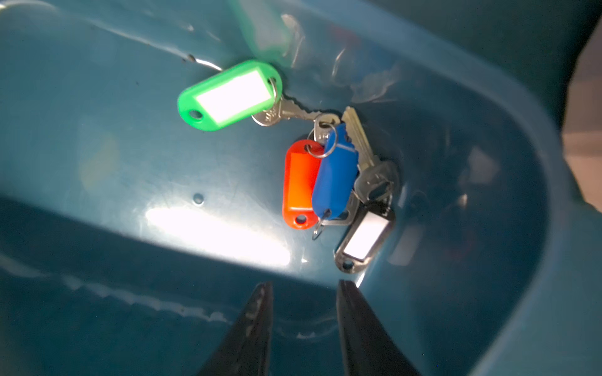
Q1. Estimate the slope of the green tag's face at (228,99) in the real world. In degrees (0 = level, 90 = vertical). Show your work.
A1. Normal (right, down, forward): [0.07, 0.47, -0.88]
Up: [0.08, 0.29, -0.95]
Result: 11°.

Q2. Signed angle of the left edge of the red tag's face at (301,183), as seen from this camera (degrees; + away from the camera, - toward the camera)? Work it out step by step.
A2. Normal (right, down, forward): [0.09, 0.26, -0.96]
Result: -5

